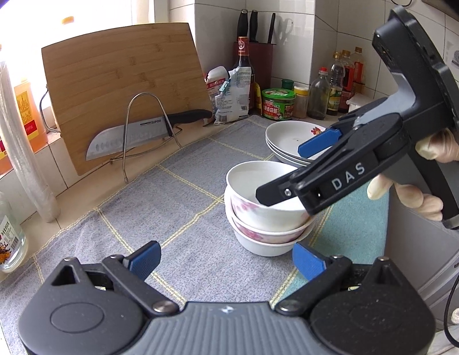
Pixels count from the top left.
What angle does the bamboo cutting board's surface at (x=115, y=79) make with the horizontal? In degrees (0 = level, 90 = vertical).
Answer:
71°
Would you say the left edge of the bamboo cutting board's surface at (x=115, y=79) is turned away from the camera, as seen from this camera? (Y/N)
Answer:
N
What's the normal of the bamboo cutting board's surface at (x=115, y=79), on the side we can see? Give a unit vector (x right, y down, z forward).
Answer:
[0.76, 0.08, -0.65]
